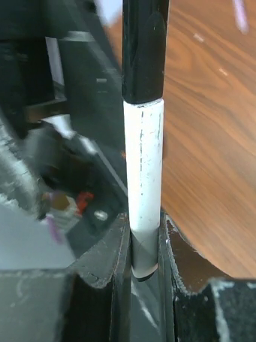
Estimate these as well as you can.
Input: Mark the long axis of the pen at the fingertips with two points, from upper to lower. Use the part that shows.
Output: (142, 0) and (146, 278)
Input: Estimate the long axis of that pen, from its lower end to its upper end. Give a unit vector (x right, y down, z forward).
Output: [-0.04, -0.82, -0.57]
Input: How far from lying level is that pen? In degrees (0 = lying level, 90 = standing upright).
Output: 47 degrees
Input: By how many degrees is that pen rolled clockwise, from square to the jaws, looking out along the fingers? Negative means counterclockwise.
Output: 0
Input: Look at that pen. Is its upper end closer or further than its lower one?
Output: closer
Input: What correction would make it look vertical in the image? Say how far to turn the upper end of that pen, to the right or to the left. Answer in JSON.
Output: {"turn": "right", "degrees": 1}
